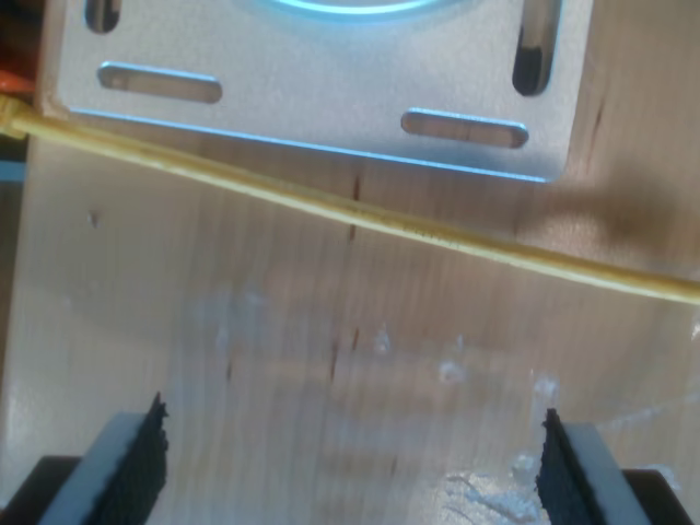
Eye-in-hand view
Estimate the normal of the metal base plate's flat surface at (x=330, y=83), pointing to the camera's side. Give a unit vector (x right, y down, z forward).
[-0.02, 0.14, -0.99]
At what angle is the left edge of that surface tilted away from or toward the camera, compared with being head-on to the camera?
3 degrees away
